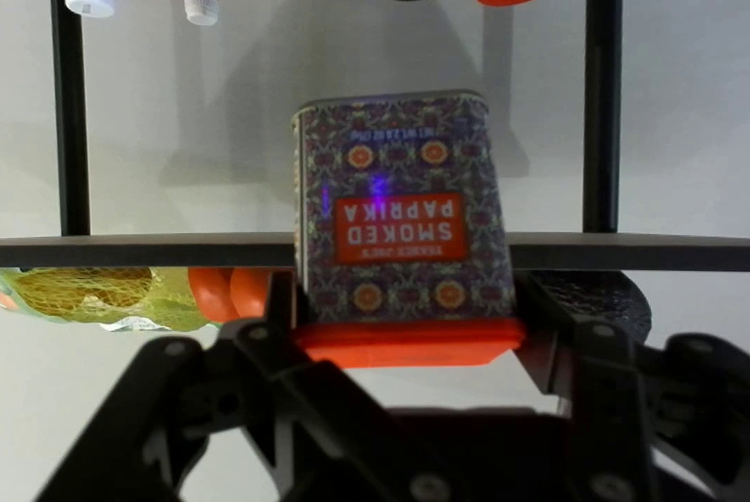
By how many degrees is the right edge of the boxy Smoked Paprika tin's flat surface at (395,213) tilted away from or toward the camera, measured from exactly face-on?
2 deg away
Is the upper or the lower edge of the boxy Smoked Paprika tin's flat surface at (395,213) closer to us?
lower
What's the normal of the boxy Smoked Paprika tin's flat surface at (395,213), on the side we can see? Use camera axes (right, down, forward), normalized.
[0.00, -0.35, -0.94]
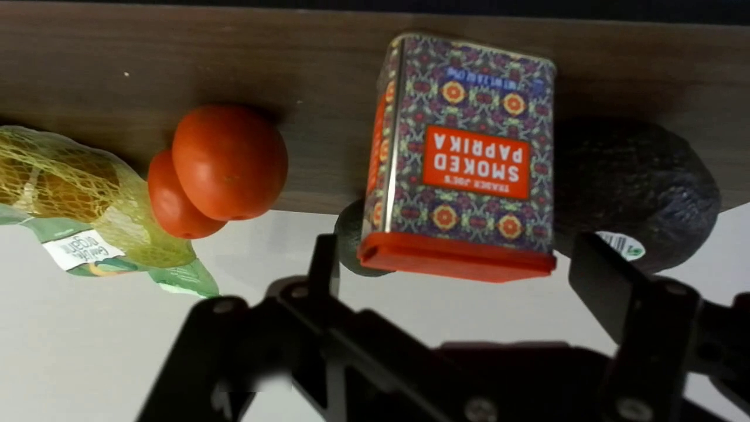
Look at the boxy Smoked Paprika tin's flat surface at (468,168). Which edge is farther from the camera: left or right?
right
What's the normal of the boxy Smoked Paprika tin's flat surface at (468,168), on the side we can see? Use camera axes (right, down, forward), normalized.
[0.17, -0.19, -0.97]
